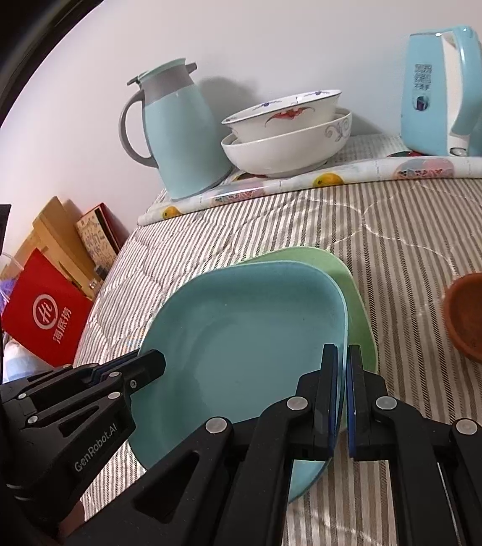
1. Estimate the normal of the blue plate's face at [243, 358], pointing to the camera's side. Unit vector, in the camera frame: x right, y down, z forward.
[-0.46, -0.56, -0.69]
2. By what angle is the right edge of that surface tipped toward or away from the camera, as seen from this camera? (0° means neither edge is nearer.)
Toward the camera by 30°
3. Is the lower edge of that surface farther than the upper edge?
Nope
